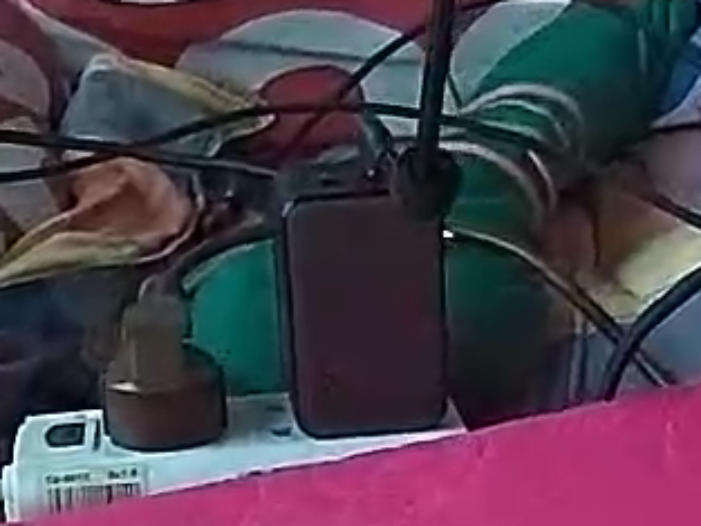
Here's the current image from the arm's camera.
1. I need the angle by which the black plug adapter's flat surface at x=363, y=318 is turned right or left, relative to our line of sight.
6° right
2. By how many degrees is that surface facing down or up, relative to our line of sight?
16° down
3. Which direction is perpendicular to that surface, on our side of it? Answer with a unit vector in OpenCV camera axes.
[0.09, 0.24, -0.97]
